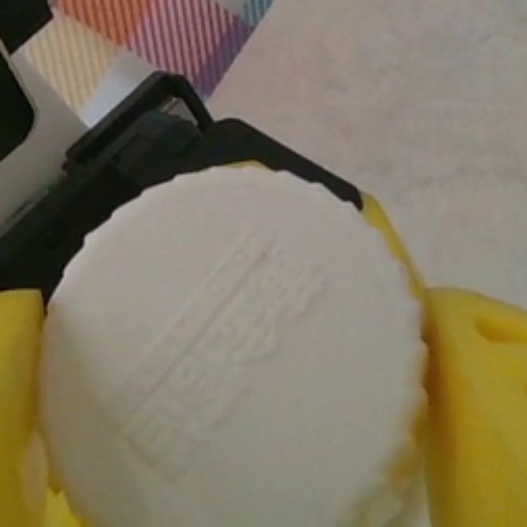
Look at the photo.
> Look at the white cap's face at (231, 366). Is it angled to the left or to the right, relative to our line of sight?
Left.
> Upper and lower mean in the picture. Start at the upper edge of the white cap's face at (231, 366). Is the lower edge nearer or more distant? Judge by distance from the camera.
Nearer.
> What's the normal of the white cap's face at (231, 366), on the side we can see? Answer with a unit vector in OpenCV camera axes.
(-0.16, -0.34, -0.93)
